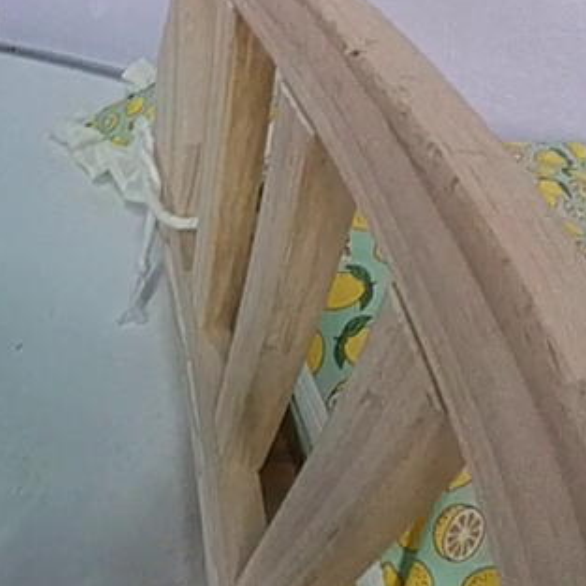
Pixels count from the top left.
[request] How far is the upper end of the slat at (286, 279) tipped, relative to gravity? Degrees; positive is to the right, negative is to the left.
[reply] -2
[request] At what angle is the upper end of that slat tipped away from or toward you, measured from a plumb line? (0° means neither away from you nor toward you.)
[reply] 1 deg away from me
